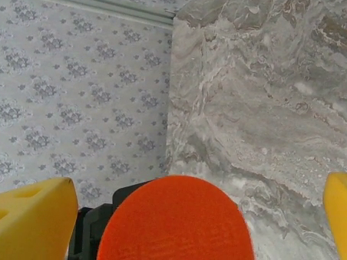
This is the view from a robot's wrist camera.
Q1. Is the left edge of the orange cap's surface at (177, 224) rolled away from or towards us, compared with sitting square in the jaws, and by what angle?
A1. towards by 1 deg

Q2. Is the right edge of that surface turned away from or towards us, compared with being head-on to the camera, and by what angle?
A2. towards by 3 deg

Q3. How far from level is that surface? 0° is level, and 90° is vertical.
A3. 62 deg

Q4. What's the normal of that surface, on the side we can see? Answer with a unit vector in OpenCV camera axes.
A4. (-0.07, -0.40, -0.91)

